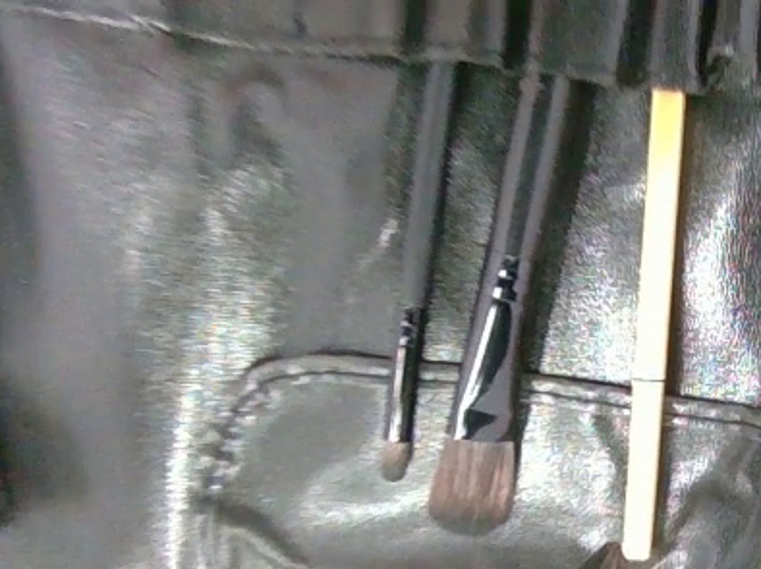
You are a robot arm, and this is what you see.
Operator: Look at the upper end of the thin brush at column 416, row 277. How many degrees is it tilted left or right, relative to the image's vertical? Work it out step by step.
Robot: Ends: upper column 442, row 61; lower column 392, row 479
Result: Right by 7 degrees.
